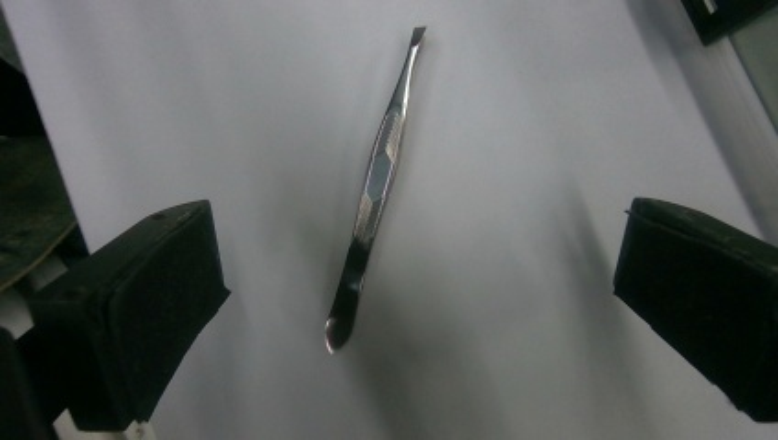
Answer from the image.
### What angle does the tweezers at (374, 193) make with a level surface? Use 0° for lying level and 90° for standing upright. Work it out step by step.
Ends: lower (332, 353); upper (419, 26)
Axis, upper to lower (right, down, forward): (-0.25, 0.97, -0.04)
Up: (-0.05, -0.05, -1.00)
Result: 0 deg

